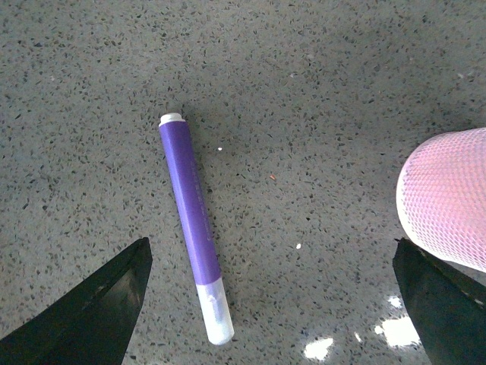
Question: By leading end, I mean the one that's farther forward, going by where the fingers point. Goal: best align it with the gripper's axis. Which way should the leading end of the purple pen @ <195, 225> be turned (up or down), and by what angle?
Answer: Turn it down by 61 degrees

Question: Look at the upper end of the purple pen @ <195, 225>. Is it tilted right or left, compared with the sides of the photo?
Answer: Left

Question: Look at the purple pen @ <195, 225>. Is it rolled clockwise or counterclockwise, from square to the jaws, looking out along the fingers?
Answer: Counterclockwise

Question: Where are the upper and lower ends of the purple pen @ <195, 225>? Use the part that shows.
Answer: <171, 113> and <222, 344>

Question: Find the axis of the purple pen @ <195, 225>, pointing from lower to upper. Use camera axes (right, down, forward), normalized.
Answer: (-0.21, -0.98, -0.01)

